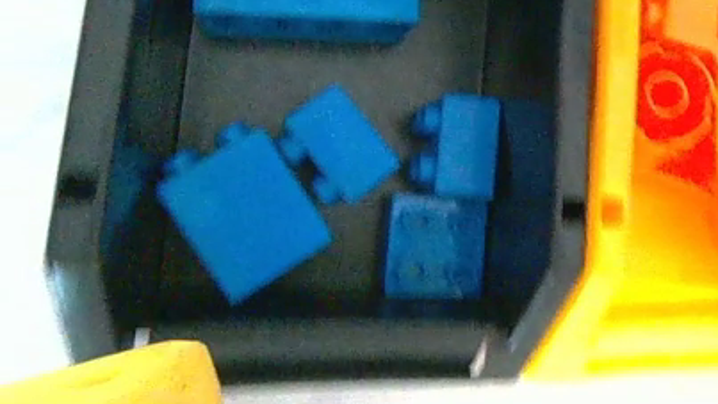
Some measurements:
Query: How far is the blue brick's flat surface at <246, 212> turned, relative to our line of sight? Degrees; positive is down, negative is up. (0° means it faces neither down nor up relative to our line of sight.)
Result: 2
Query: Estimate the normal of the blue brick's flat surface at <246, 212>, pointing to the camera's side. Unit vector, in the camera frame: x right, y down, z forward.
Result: x=0.10, y=0.02, z=-1.00
